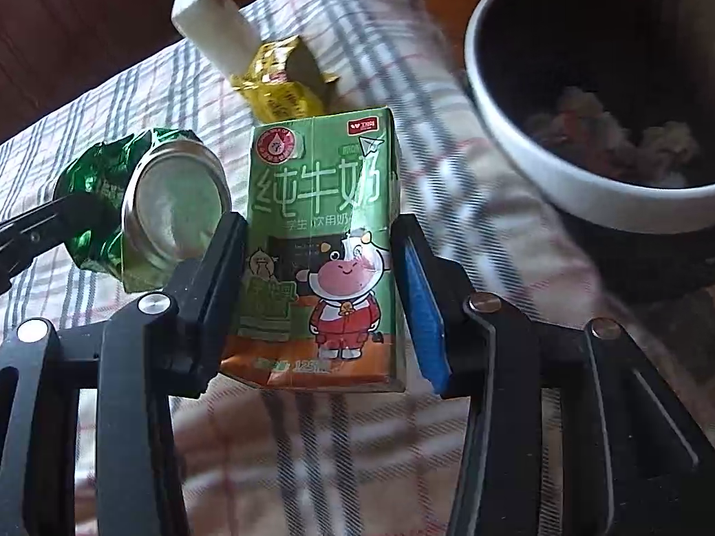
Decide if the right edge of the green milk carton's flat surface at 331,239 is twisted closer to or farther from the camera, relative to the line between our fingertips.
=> Closer to the camera
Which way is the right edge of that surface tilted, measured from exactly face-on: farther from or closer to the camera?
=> Closer to the camera
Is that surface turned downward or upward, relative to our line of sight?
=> Upward
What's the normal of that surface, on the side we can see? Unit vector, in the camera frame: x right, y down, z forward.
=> (-0.20, -0.30, -0.93)
